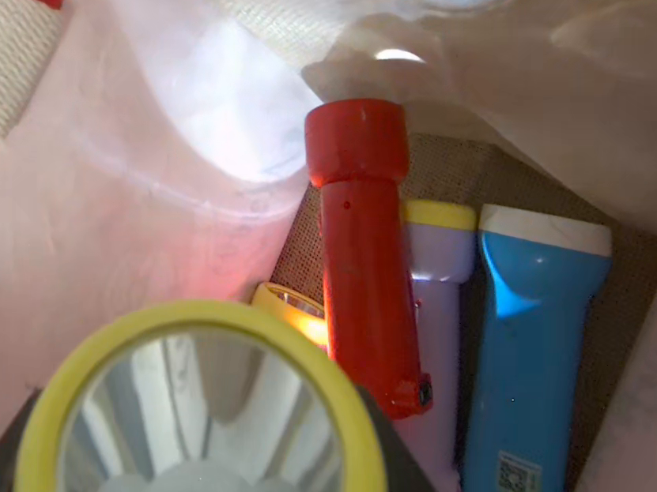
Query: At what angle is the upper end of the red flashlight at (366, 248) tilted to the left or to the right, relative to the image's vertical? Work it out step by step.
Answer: Ends: upper (352, 100); lower (381, 418)
Result: left by 5 deg
